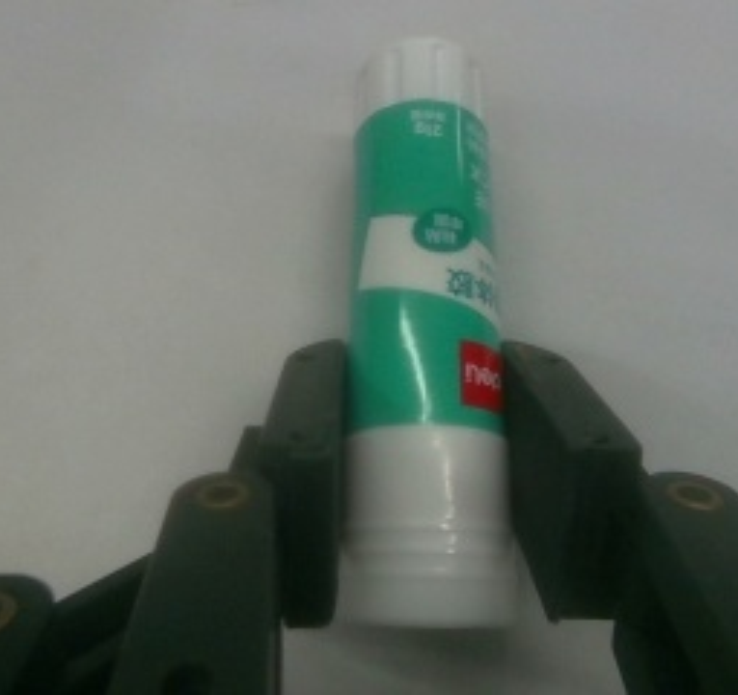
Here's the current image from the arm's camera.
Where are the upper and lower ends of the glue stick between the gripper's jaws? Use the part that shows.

424,38 and 428,626

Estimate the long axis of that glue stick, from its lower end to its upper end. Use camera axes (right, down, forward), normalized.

x=0.02, y=-0.96, z=0.28

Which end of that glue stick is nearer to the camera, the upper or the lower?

The lower end

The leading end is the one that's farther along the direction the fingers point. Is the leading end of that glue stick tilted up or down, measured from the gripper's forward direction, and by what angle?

56 deg up

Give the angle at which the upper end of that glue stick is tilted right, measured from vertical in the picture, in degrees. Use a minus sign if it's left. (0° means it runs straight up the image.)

0

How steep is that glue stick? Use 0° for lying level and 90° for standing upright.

3 deg

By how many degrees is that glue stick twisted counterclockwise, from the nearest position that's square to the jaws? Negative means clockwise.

-1

